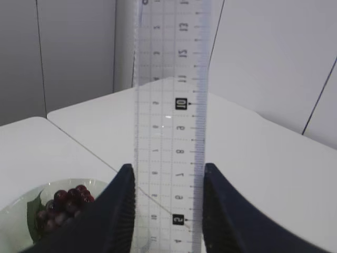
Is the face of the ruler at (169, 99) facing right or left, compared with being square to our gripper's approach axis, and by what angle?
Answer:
9° left
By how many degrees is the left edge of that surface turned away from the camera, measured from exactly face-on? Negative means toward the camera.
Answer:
7
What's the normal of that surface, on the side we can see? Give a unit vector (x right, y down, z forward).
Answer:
[-0.13, 0.15, -0.98]
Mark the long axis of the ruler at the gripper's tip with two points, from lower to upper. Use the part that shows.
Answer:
(170, 252) and (170, 0)
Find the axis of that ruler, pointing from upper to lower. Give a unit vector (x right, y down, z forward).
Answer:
[0.00, 0.99, 0.15]
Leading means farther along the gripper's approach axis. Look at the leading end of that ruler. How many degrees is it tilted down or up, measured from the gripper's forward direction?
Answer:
72° up
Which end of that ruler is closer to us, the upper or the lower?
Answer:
upper
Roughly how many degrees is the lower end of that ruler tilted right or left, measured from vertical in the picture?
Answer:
0°
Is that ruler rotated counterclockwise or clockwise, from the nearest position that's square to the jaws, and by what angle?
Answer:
0°
